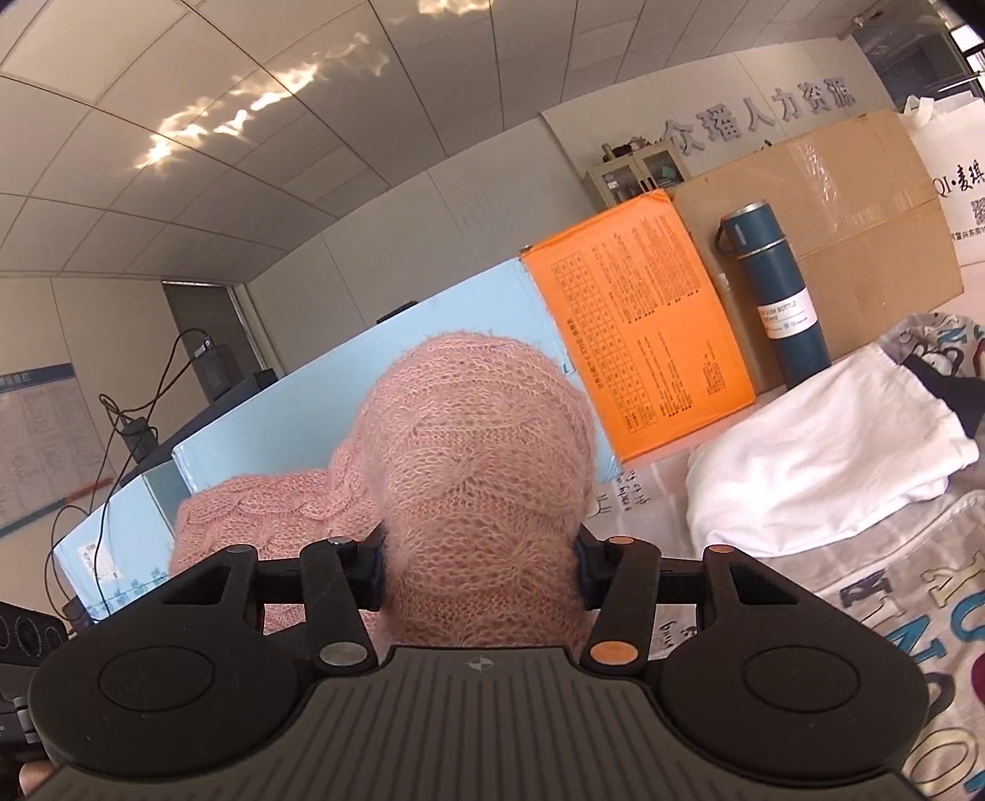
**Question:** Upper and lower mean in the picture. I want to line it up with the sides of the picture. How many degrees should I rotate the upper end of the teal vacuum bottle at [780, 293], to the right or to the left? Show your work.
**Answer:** Ends: upper [744, 206]; lower [808, 382]
Result: Turn it 20° right

